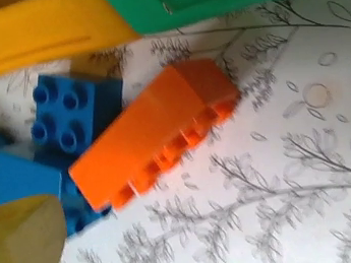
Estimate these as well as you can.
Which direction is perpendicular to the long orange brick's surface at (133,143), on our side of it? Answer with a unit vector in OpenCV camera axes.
x=-0.47, y=0.23, z=-0.85
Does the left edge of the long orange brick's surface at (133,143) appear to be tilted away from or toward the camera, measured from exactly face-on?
away from the camera
